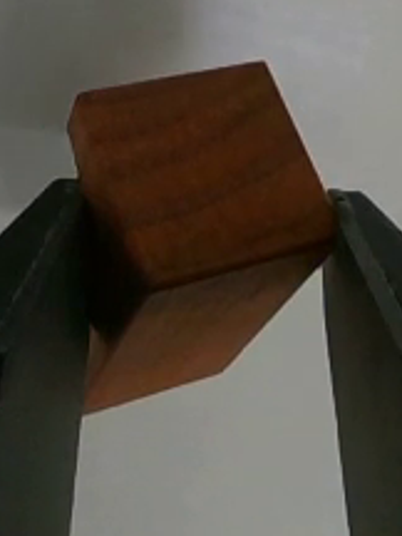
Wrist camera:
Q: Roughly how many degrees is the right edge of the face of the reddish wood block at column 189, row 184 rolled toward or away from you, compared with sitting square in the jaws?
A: away from me by 9°
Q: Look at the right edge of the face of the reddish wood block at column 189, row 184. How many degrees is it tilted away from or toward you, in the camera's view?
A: away from me by 9°
